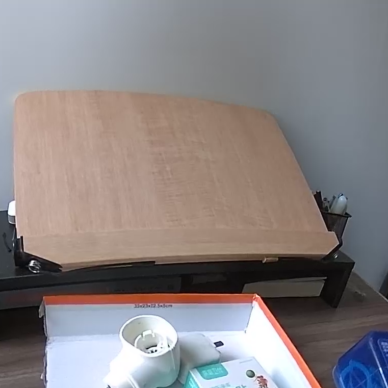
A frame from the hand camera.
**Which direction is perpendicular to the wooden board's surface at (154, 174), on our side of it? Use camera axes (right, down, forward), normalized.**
x=0.35, y=-0.59, z=-0.72

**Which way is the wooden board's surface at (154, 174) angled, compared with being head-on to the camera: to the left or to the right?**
right

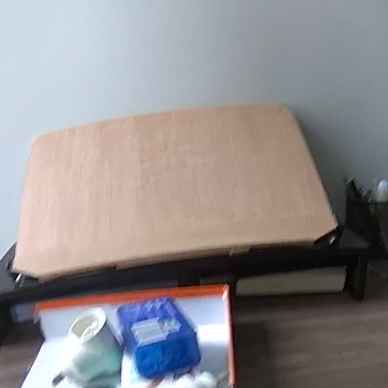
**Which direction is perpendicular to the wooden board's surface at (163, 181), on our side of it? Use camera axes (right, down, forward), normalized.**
x=-0.03, y=-0.66, z=-0.75

